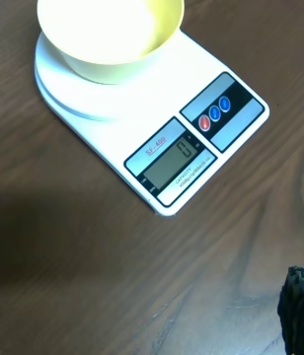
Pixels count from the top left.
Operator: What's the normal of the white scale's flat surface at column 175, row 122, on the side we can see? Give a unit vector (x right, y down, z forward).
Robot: (0.16, -0.26, -0.95)
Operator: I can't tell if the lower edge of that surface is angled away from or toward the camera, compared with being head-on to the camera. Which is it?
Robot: Toward.
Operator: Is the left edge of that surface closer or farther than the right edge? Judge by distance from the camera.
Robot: Closer.
